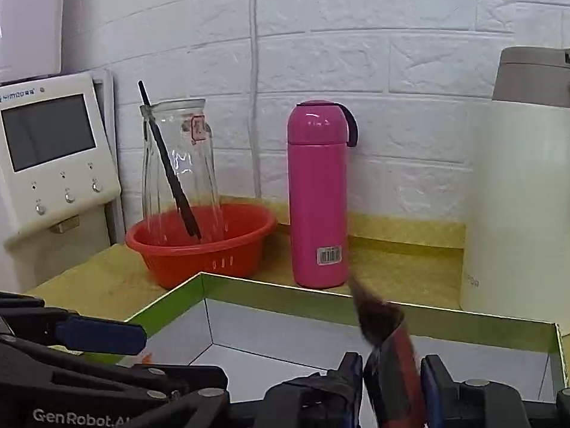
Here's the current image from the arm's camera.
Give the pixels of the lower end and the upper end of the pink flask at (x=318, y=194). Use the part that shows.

(x=321, y=288) and (x=317, y=100)

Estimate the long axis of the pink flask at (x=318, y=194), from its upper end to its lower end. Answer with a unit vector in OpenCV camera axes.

(0.05, 0.98, 0.20)

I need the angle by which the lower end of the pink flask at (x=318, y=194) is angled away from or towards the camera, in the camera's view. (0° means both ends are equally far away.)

10 degrees away

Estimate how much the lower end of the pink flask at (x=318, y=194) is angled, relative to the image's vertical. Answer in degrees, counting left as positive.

-1

